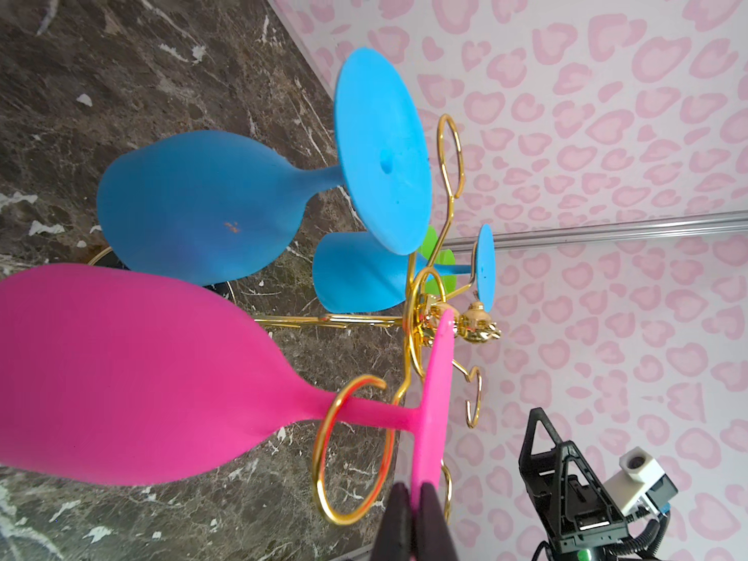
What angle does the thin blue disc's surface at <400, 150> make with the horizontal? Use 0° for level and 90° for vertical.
5 degrees
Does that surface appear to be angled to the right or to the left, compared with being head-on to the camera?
right
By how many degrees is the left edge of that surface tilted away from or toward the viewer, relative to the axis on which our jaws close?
toward by 60 degrees
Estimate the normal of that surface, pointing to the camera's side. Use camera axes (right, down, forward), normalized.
(0.81, -0.05, -0.58)
